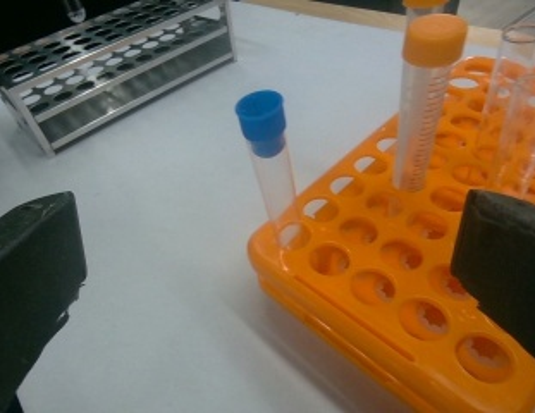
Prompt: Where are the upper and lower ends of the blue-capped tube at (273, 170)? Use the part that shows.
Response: (255, 92) and (291, 246)

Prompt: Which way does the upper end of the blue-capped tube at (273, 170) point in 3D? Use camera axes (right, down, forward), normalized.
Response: x=-0.17, y=-0.60, z=-0.78

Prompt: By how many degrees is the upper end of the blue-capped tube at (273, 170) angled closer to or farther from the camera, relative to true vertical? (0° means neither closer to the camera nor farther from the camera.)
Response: 7 degrees closer

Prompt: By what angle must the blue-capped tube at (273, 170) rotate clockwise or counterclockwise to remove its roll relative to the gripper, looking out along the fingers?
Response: turn it 16 degrees CW

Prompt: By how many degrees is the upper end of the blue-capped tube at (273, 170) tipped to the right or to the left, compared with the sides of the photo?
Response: 13 degrees left

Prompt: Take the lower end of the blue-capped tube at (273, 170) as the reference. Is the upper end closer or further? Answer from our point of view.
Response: closer

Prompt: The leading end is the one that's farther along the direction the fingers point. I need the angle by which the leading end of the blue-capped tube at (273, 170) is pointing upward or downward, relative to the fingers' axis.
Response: 56 degrees down

